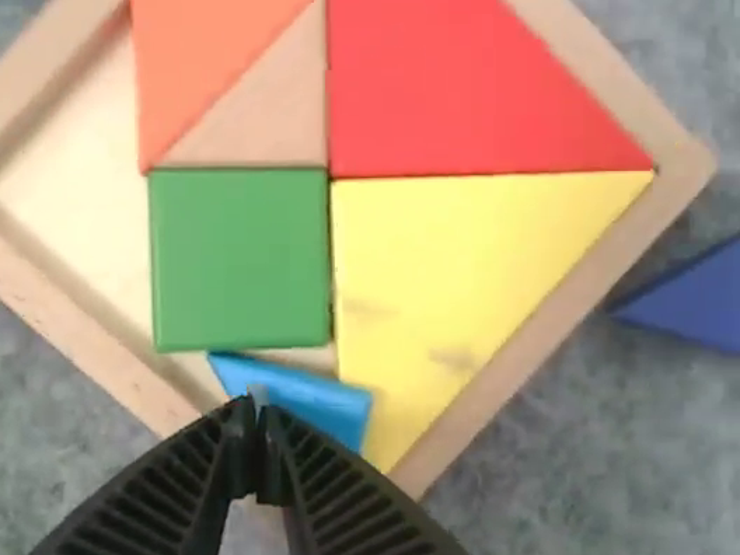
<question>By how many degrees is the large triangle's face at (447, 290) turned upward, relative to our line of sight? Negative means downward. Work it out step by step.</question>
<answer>Normal (right, down, forward): x=0.22, y=0.03, z=-0.97
Result: -3</answer>
